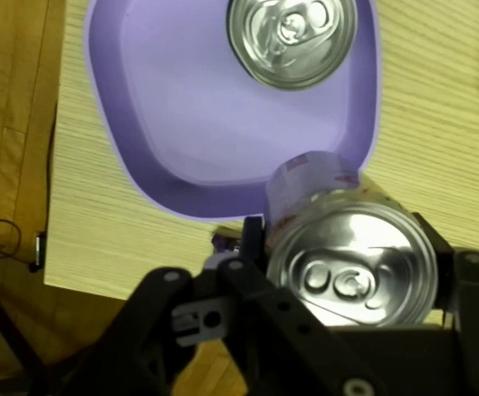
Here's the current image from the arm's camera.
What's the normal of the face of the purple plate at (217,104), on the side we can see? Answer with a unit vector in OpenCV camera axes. [0.01, 0.50, -0.86]
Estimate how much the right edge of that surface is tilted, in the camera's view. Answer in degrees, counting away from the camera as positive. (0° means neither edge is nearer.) -3
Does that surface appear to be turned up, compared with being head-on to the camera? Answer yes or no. no
